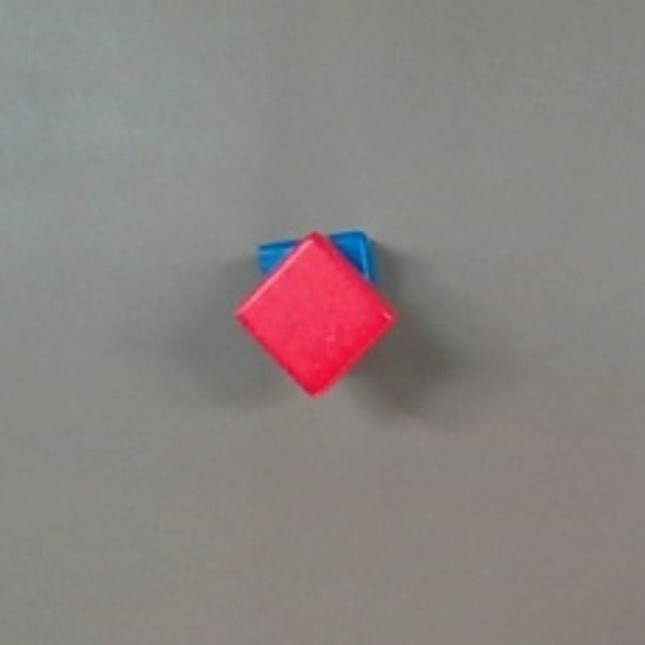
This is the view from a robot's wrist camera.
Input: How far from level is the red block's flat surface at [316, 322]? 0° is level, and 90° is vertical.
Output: 3°
